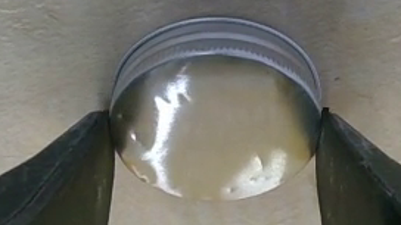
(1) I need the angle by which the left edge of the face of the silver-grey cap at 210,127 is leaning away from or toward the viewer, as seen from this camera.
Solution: 1 degree away from the viewer
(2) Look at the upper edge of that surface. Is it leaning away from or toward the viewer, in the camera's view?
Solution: Toward the viewer
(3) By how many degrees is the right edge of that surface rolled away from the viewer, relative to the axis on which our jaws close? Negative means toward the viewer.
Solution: 0
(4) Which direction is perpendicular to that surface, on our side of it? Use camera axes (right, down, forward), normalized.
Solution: x=-0.02, y=0.65, z=-0.76
